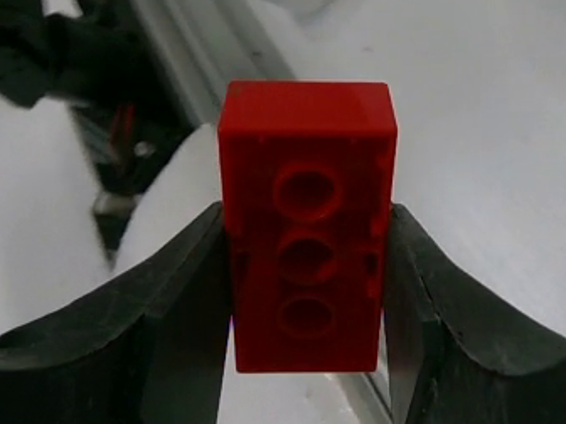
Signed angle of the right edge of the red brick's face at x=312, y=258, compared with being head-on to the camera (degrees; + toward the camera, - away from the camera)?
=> 0
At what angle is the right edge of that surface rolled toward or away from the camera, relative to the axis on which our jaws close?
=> Away by 2°.
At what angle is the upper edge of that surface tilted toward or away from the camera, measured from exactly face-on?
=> Toward by 40°.
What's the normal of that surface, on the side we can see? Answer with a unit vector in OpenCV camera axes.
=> x=-0.04, y=0.58, z=-0.81
